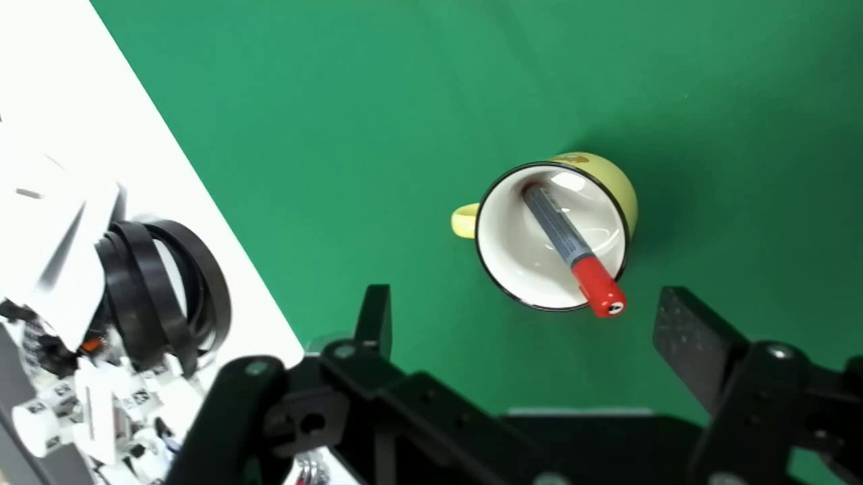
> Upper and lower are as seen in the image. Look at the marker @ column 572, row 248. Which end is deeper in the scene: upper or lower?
The upper end.
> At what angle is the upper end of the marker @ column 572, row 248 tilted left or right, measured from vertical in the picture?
34° left.
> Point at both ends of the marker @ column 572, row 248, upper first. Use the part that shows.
column 529, row 185 and column 617, row 315
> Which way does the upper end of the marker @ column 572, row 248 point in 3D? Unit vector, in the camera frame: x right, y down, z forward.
[-0.22, -0.63, 0.75]
